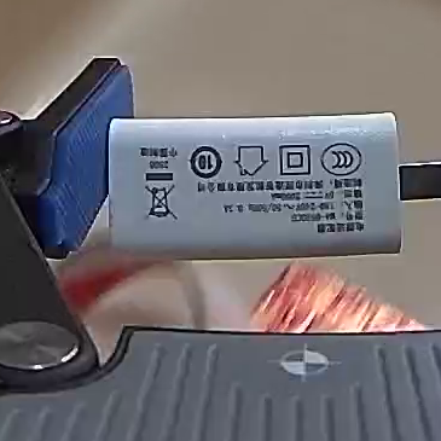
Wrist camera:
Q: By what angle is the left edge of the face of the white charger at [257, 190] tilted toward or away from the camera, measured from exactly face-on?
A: 1° away
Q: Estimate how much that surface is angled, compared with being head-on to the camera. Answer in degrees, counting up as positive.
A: -2
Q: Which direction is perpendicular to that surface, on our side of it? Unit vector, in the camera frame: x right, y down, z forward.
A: x=-0.06, y=0.08, z=-1.00
